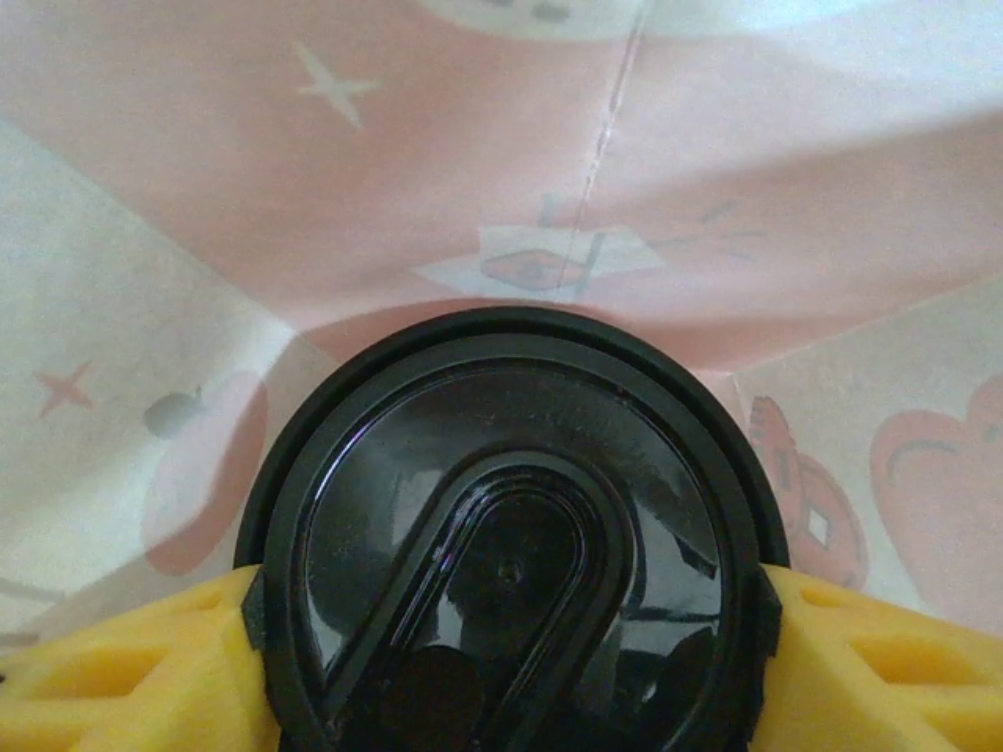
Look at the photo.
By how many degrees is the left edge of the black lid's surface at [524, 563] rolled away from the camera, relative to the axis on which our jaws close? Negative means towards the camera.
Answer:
0
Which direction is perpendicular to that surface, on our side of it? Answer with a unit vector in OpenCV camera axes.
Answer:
(-0.02, -0.29, -0.96)
